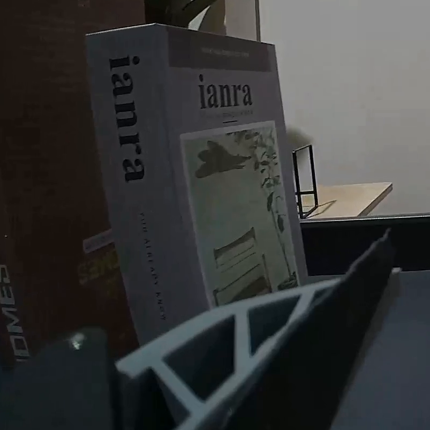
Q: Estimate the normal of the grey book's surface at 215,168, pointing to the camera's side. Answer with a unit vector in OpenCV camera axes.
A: x=0.87, y=-0.05, z=-0.49
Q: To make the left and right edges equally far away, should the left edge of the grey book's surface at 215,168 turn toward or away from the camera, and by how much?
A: Turn it away from the camera by 61°
